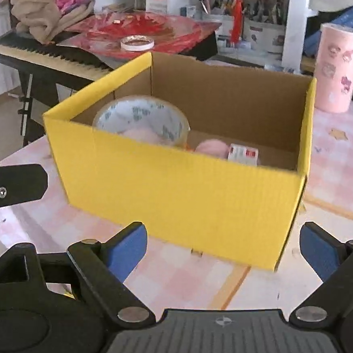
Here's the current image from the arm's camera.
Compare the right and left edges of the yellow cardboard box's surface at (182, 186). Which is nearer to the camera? Right.
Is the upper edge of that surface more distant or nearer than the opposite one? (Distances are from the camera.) Nearer.
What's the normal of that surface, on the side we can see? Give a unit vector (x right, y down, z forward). x=-0.40, y=0.60, z=-0.69
